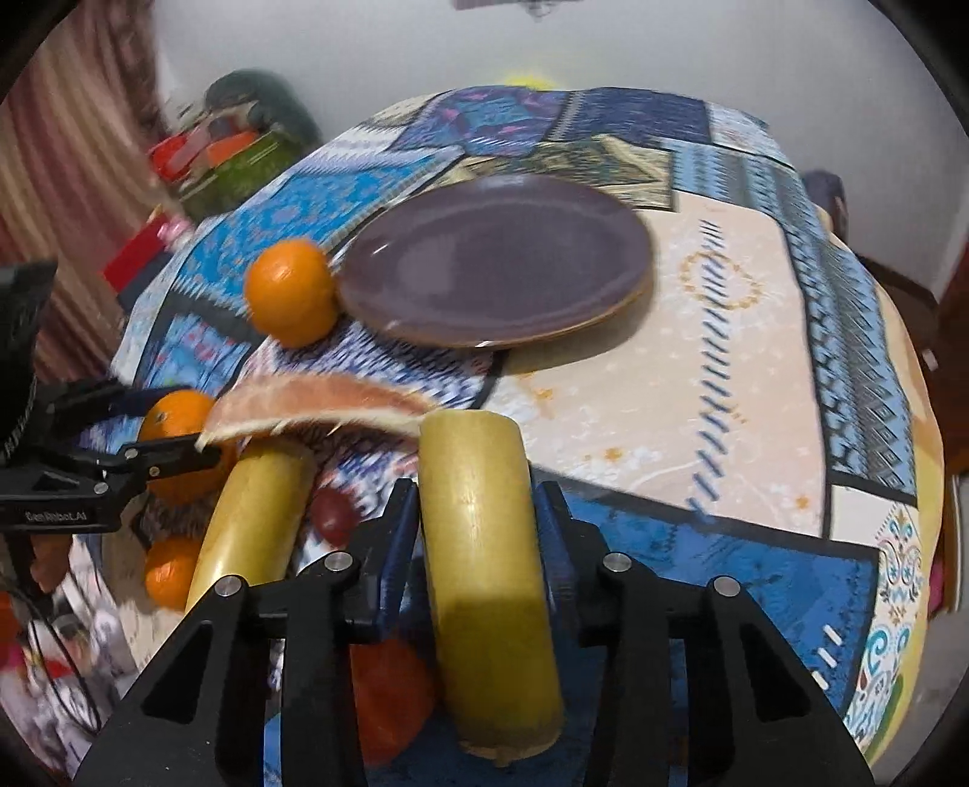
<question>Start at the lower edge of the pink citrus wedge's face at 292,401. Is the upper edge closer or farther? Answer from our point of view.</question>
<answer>Farther.</answer>
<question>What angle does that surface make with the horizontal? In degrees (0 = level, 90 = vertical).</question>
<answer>26 degrees.</answer>
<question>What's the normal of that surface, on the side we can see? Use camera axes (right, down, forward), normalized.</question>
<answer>(0.10, -0.81, -0.58)</answer>
